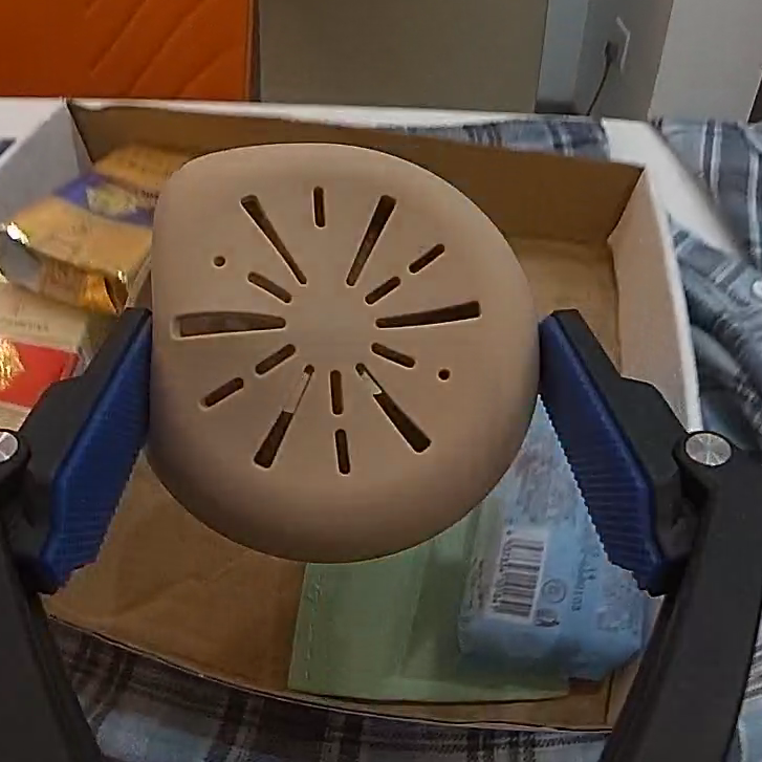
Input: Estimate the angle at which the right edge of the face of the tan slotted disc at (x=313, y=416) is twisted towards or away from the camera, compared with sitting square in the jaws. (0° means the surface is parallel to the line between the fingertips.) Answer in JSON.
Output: {"direction": "away", "degrees": 2}
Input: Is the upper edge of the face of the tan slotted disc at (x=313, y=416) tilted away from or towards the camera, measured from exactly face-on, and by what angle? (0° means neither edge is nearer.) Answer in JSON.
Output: {"direction": "away", "degrees": 7}
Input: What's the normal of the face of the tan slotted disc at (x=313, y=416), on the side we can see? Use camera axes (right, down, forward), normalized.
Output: (0.08, -0.18, -0.98)
